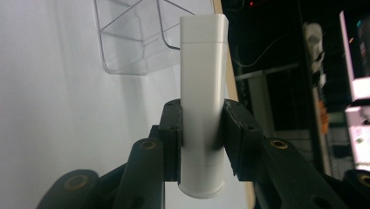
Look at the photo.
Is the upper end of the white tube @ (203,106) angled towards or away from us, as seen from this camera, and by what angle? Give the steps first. Ends: upper (206,15); lower (199,198)
Axis, lower to upper (right, down, forward): (0.01, -0.97, -0.22)
Result: towards by 17 degrees
